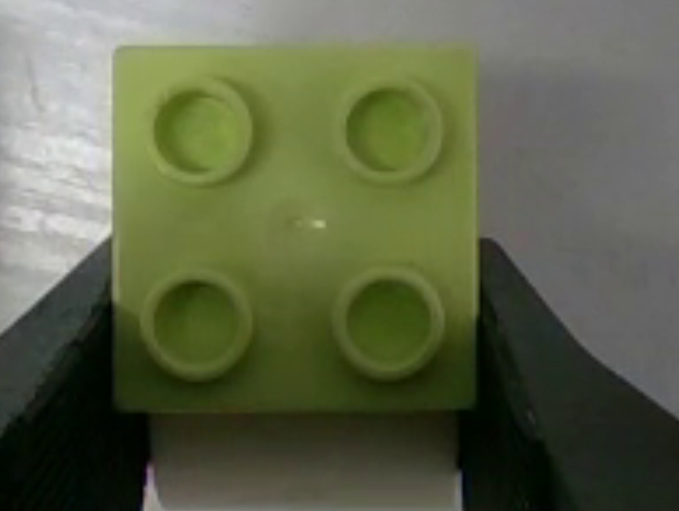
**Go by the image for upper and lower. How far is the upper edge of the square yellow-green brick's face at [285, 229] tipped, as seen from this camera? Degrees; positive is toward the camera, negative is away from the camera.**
8

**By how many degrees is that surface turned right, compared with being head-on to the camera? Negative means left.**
-4

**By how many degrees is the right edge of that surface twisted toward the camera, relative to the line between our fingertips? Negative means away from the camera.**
1

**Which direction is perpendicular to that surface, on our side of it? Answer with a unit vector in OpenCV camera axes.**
x=-0.04, y=0.15, z=-0.99

